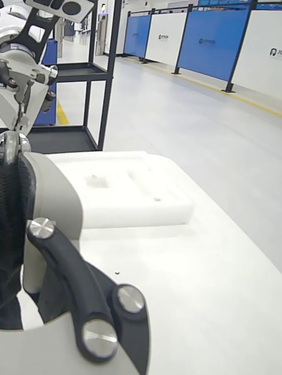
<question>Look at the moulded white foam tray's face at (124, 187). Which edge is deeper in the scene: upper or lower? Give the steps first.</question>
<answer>Normal (right, down, forward): x=0.20, y=-0.81, z=-0.55
Result: The upper edge.</answer>
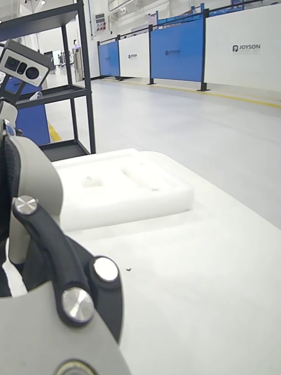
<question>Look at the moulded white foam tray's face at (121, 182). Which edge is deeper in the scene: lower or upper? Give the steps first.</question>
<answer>Normal (right, down, forward): x=0.05, y=-0.84, z=-0.53
Result: The upper edge.</answer>
